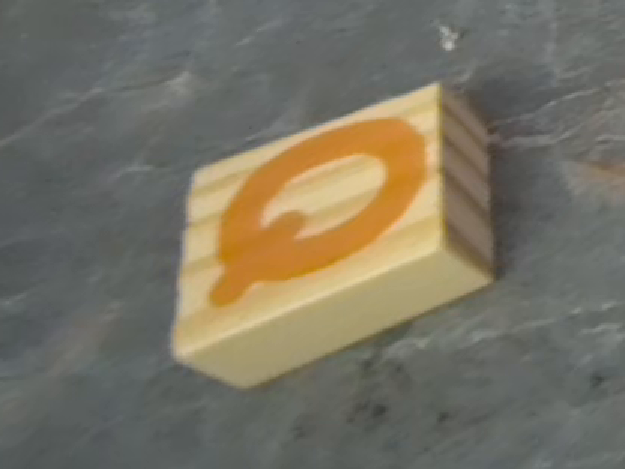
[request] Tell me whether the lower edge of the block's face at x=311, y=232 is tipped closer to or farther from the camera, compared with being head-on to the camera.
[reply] closer
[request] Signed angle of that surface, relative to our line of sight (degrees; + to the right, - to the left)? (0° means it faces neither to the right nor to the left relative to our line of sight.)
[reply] -36
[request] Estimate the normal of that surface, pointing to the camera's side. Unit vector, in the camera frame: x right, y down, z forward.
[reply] [-0.54, -0.42, -0.73]
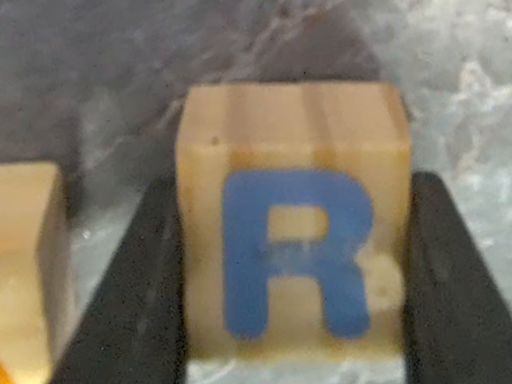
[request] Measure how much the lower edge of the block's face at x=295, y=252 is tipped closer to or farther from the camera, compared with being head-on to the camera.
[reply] 35° farther
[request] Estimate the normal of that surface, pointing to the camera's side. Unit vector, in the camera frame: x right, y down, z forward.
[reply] [0.01, 0.52, -0.86]
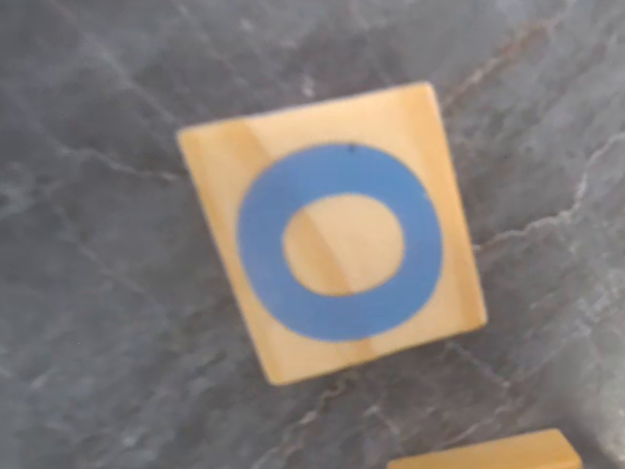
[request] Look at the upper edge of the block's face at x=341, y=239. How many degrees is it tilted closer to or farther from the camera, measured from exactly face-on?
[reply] 4° closer
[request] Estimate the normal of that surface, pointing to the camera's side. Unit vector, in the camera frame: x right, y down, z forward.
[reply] [-0.09, 0.06, -0.99]
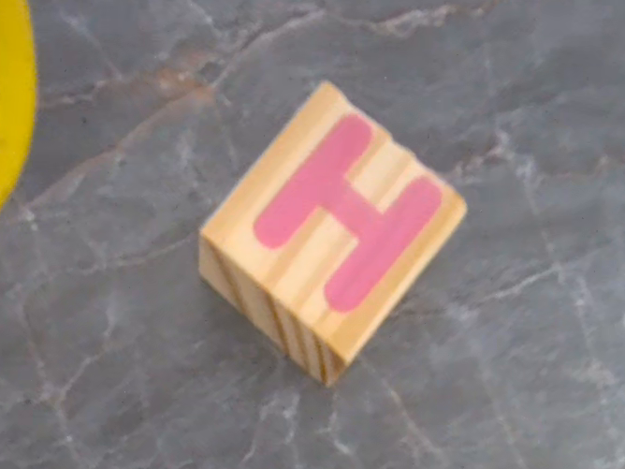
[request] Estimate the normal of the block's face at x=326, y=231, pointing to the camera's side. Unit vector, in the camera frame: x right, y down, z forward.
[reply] [0.17, -0.46, -0.87]
